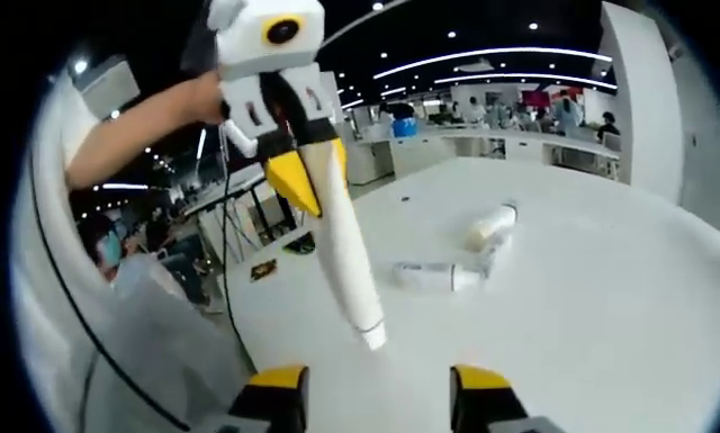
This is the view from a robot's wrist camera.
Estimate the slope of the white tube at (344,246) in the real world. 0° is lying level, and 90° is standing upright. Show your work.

Ends: upper (318,143); lower (373,349)
Axis, lower to upper (right, down, forward): (-0.20, -0.92, -0.35)
Up: (-0.23, -0.91, -0.35)
Result: 88 degrees.

